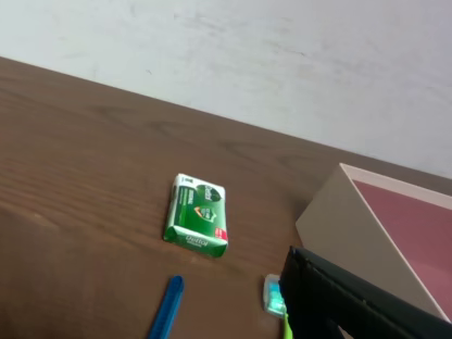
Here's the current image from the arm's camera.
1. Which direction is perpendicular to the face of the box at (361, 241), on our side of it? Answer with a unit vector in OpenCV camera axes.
[-0.92, -0.27, -0.27]
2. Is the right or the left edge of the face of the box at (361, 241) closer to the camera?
Right.
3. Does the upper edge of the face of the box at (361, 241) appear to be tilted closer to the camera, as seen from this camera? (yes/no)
No.
